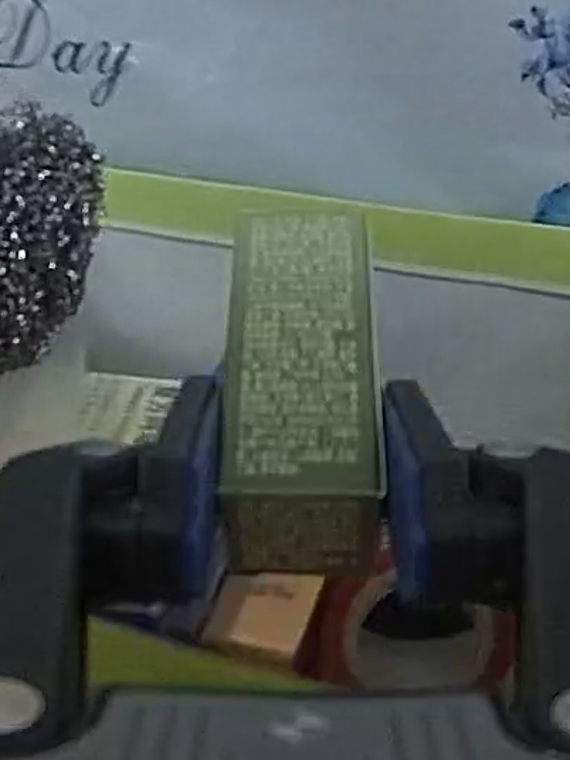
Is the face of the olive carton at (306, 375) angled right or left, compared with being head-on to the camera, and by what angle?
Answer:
Left by 4 degrees
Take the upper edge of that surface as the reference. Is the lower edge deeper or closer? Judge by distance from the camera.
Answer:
Closer
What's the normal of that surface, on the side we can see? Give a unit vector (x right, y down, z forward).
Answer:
[-0.07, -0.64, -0.77]
